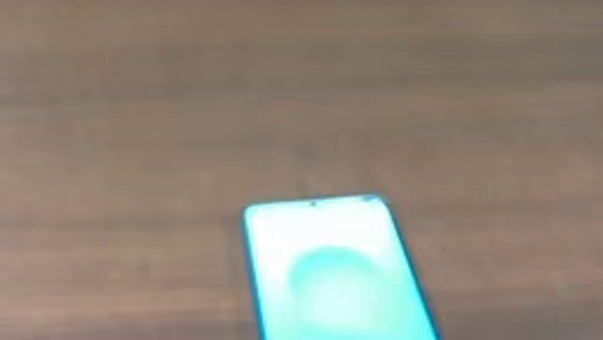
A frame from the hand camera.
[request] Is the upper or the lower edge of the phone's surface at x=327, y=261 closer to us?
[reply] the lower edge
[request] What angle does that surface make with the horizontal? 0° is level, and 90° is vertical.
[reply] 1°
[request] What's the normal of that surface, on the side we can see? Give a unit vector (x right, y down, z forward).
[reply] [0.06, -0.72, -0.69]
